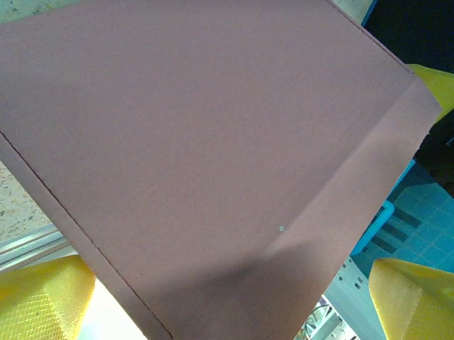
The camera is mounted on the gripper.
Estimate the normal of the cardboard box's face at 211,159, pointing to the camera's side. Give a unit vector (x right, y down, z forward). [0.26, -0.37, -0.89]
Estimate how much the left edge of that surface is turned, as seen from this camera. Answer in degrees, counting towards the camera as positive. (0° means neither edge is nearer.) 13
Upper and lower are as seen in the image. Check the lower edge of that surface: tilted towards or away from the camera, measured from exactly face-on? Towards
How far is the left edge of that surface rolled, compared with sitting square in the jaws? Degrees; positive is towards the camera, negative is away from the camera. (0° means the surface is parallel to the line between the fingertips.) 16
